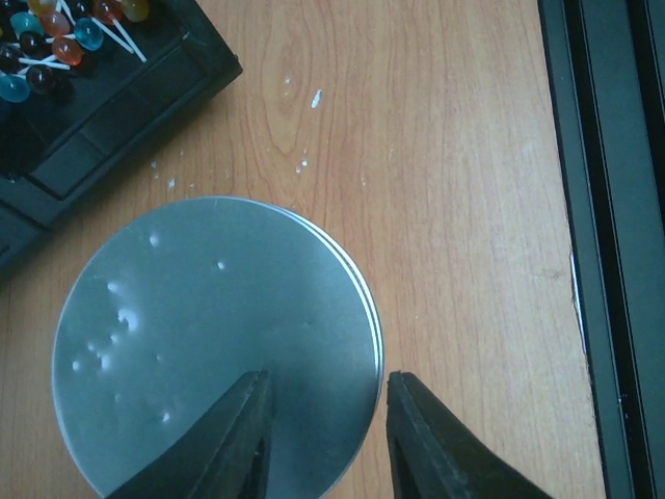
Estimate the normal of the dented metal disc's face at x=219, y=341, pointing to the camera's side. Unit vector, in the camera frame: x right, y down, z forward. x=-0.10, y=-0.11, z=-0.99
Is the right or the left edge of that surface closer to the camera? right
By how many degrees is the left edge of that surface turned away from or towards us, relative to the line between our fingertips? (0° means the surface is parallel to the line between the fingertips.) 6 deg away
